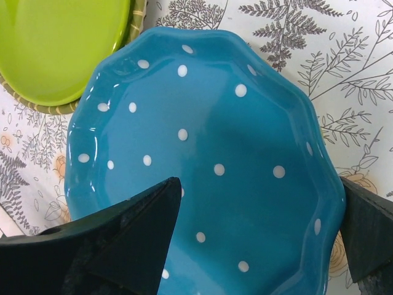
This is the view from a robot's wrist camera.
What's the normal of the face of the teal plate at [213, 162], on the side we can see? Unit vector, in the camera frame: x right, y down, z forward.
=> x=-0.52, y=0.09, z=-0.85
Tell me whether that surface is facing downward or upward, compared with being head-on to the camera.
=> Down.
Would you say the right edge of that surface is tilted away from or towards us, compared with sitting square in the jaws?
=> Towards.
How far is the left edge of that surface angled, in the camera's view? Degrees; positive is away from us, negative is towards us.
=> 28
